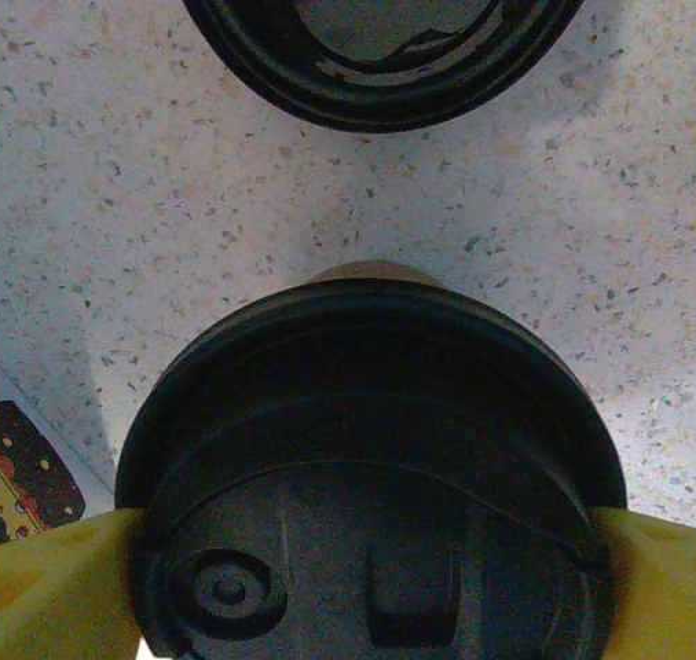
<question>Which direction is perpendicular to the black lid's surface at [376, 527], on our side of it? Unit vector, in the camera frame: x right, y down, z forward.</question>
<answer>x=-0.07, y=0.32, z=-0.94</answer>
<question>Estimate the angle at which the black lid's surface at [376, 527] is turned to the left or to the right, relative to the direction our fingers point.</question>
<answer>3° left.</answer>
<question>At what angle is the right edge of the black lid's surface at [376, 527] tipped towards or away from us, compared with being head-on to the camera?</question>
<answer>2° towards.</answer>
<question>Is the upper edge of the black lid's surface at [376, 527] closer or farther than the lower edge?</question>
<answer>Closer.</answer>
